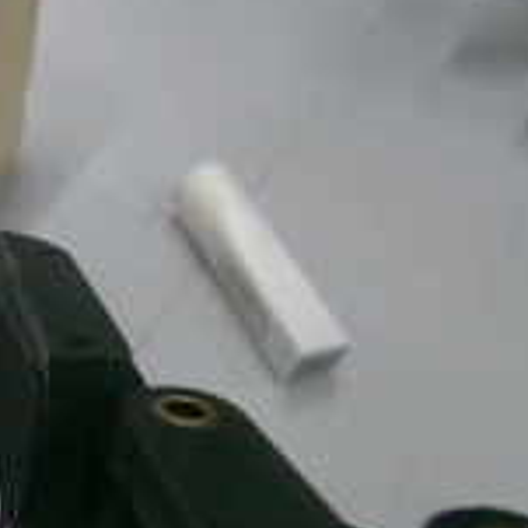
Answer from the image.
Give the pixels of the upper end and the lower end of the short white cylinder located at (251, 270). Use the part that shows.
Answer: (187, 170) and (318, 373)
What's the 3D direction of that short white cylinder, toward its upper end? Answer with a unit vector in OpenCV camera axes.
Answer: (-0.47, -0.75, 0.47)
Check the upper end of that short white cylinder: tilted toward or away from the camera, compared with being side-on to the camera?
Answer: away
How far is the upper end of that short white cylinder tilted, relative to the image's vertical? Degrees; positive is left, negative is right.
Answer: 33
